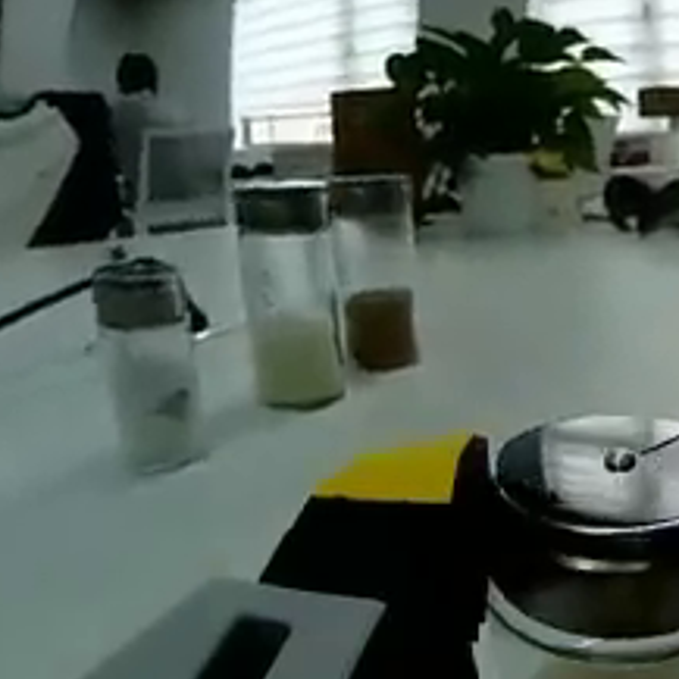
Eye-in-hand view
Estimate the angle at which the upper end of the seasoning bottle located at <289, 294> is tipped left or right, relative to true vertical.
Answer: left by 2°
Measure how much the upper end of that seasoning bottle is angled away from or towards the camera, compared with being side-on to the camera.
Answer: towards the camera by 12°
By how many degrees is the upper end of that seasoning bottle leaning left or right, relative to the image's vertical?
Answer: left by 7°
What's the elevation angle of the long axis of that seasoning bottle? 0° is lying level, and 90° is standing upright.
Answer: 88°
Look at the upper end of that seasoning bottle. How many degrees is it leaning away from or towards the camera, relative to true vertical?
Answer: 0°
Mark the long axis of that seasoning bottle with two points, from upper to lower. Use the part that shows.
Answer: <279, 181> and <305, 406>
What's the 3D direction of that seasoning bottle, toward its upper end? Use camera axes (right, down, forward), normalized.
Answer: x=-0.10, y=-0.95, z=-0.28
